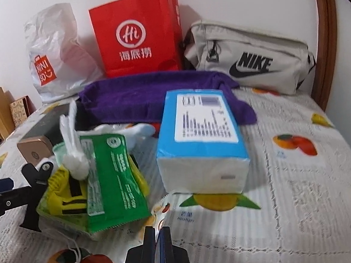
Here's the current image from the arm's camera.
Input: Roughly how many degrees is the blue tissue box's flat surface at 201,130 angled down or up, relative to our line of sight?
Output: 55° up
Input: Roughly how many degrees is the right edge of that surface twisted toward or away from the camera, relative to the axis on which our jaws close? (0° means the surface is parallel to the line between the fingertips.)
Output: 8° toward
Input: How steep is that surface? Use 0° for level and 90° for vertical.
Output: 2°
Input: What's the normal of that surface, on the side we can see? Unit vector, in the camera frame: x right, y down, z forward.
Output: (-0.07, -0.81, -0.58)
